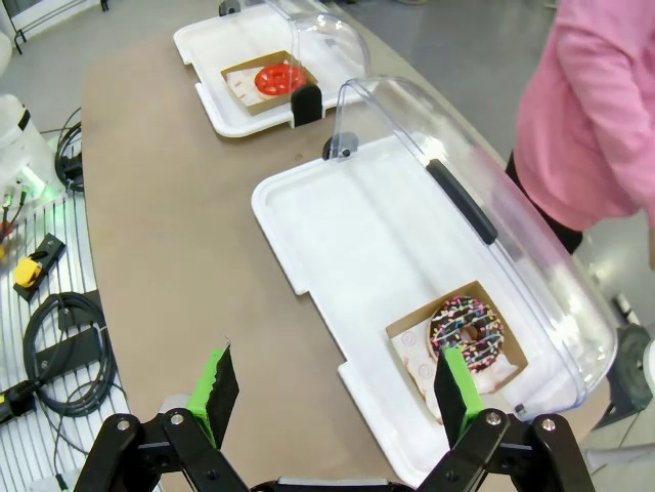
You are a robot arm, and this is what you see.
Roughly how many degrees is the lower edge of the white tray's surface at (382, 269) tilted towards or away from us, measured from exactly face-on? towards us by 26 degrees
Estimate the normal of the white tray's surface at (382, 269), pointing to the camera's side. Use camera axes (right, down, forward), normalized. x=0.05, y=-0.49, z=-0.87
